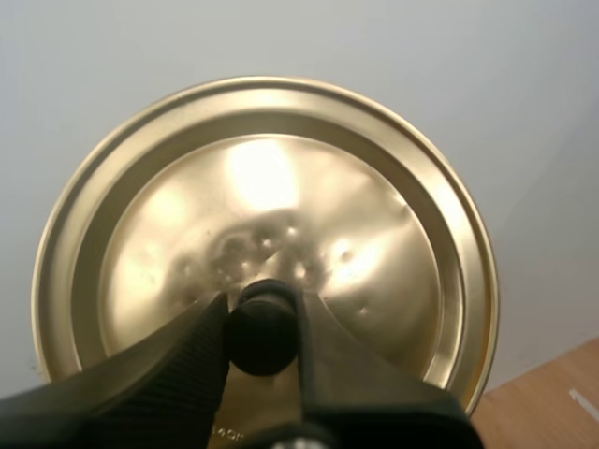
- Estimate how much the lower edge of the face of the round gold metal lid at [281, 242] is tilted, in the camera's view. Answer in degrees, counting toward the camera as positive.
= -3
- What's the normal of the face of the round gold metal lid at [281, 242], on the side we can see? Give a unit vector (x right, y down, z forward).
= x=0.02, y=0.01, z=-1.00
